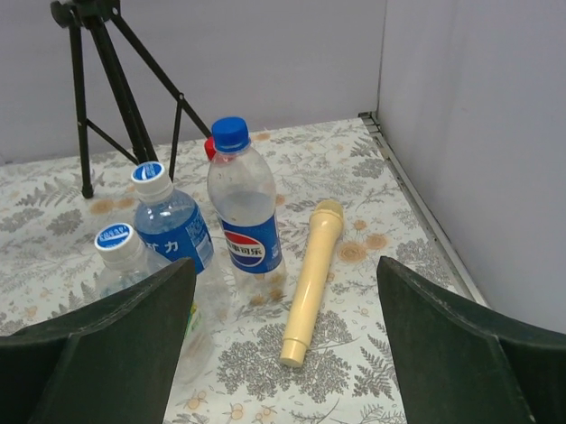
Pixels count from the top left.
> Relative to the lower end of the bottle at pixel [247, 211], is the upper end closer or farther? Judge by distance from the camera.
closer
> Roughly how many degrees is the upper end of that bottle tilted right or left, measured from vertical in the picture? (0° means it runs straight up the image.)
left by 12 degrees
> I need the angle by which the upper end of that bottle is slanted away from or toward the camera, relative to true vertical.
away by 4 degrees
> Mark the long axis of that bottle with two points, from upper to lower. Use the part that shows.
[227, 117] and [267, 302]
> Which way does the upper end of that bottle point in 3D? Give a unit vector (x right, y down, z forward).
[-0.10, -0.78, -0.62]
